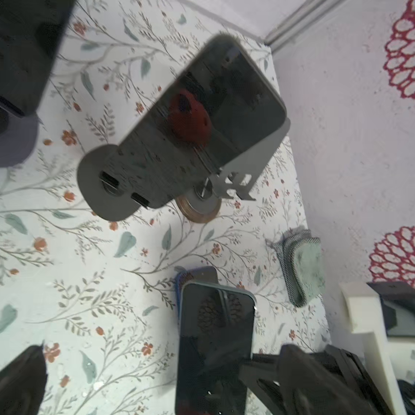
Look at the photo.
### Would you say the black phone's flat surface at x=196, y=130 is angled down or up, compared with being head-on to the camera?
Down.

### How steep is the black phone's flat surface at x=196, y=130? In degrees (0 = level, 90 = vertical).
73°.

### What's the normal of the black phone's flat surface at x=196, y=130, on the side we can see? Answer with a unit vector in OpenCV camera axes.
[-0.09, 0.73, -0.68]

